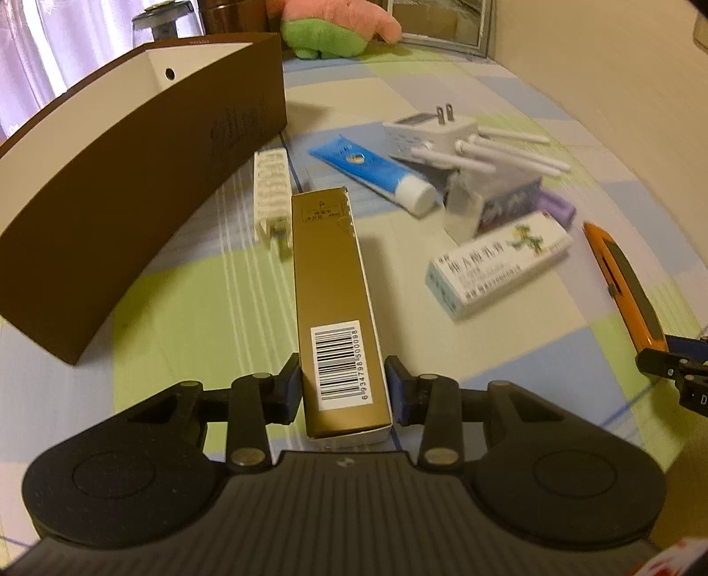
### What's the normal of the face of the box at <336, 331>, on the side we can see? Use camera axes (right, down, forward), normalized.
x=-0.06, y=-0.55, z=-0.83

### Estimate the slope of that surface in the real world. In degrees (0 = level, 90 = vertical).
4°.

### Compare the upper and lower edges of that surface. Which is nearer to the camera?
Lower.

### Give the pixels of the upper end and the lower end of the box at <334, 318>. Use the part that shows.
<317, 190> and <353, 445>

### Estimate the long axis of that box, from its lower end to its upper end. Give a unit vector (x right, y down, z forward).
x=-0.15, y=-0.82, z=0.55

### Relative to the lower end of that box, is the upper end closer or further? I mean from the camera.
Further.

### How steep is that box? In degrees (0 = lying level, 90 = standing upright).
2°.

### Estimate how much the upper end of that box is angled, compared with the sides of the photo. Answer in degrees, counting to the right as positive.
-8

